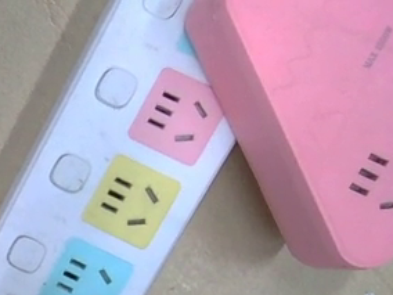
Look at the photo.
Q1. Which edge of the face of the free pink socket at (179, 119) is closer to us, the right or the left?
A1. Left

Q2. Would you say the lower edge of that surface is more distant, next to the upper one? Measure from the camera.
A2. No

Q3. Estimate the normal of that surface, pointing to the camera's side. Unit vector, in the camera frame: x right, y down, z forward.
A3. [0.40, -0.12, -0.91]

